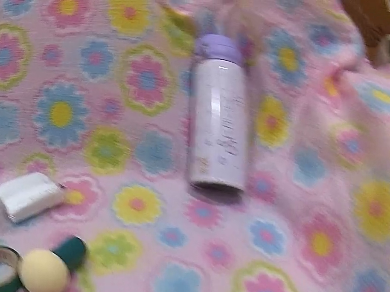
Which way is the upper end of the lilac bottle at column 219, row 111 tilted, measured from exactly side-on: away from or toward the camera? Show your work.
Ends: upper column 215, row 34; lower column 217, row 190
Axis, lower to upper (right, down, forward): [0.08, -0.94, 0.33]
Result: Away

